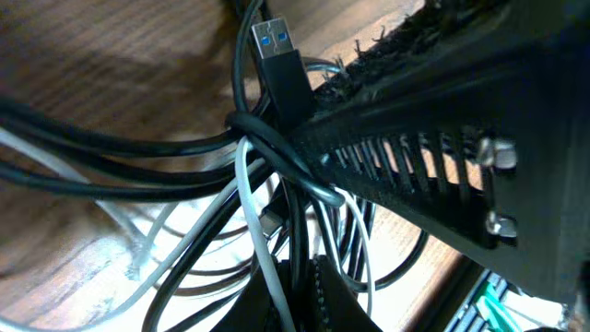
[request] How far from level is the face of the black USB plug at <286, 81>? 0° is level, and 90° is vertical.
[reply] 28 degrees.
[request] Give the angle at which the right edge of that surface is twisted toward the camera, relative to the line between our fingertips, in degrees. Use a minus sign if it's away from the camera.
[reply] -4
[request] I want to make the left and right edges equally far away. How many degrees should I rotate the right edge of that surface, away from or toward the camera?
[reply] Turn it 3 degrees toward the camera.
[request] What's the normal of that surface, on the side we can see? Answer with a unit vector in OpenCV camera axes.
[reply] x=0.07, y=-0.01, z=-1.00
